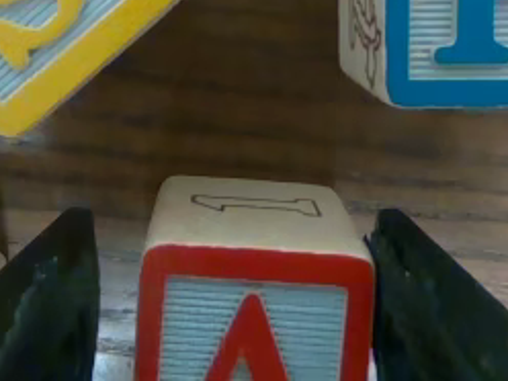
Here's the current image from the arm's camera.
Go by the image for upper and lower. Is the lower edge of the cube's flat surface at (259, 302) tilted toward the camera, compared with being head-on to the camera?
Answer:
No.
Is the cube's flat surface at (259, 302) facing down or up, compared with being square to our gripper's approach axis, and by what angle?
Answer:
27 degrees up.
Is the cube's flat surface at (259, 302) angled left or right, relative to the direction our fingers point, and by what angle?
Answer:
1 degree left.
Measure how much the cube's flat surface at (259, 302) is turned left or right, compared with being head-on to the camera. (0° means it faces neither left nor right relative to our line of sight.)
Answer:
2 degrees right.
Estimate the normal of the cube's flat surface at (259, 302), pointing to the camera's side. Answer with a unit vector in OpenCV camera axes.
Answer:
(0.03, 0.25, -0.97)
